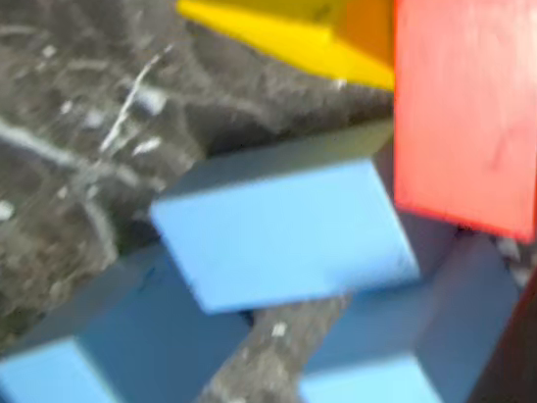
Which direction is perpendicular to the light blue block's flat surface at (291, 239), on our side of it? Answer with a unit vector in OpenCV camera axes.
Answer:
(-0.59, 0.58, -0.57)
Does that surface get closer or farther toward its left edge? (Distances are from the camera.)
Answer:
Farther.
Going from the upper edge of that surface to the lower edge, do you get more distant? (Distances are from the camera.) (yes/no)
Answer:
Yes.
